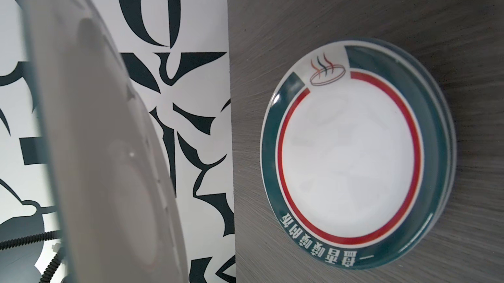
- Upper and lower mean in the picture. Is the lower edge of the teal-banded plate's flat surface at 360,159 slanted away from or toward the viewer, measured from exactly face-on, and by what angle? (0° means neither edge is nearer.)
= 3° away
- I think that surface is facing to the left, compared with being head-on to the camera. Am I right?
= yes
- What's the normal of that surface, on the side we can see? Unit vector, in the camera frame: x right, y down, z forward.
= x=-0.88, y=0.01, z=-0.47
